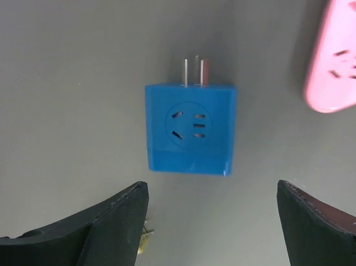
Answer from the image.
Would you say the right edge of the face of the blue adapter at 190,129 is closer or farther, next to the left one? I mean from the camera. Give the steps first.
Normal (right, down, forward): x=-0.22, y=0.23, z=-0.95
Result: Closer.
